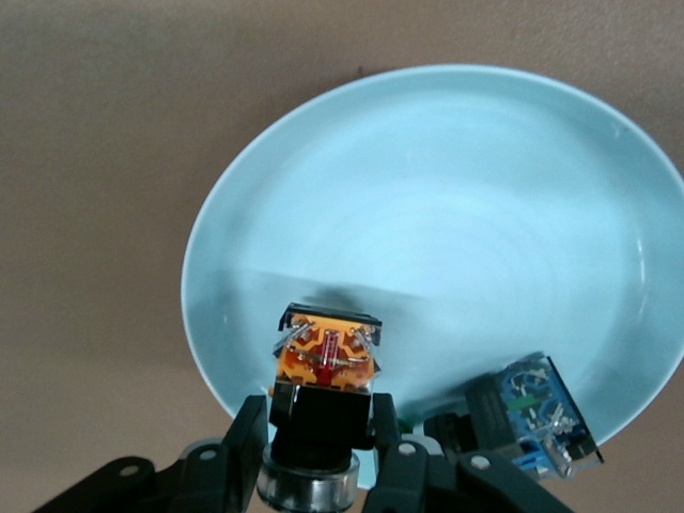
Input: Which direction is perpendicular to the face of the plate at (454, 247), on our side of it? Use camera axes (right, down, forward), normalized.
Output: x=-0.09, y=0.46, z=-0.88
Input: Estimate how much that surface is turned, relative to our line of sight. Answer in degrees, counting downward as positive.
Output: 27
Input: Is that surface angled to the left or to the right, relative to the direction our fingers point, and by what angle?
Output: 5 degrees to the left.
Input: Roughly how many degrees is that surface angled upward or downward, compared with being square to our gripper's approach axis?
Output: 23 degrees downward.
